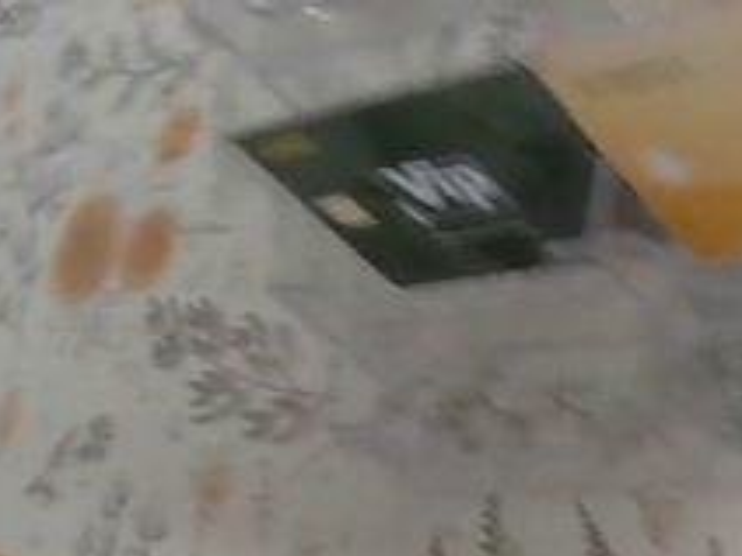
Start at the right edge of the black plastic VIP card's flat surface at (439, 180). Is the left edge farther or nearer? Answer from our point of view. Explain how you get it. Normal (right, down, forward): [-0.36, 0.81, -0.45]
Result: farther
